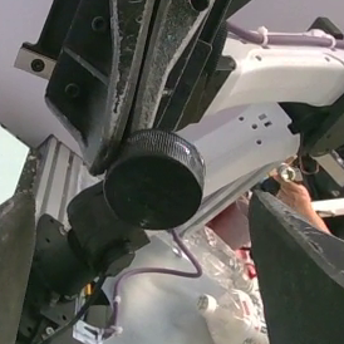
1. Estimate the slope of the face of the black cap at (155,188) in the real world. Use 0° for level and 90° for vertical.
80 degrees.
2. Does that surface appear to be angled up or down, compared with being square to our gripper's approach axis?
Up.
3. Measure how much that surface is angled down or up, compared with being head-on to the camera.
Down by 38 degrees.
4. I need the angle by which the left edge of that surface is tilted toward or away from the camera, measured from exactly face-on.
Away by 8 degrees.
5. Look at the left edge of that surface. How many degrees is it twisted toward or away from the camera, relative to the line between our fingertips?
Away by 7 degrees.
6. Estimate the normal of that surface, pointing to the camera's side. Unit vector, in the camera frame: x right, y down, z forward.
[-0.08, 0.58, -0.81]
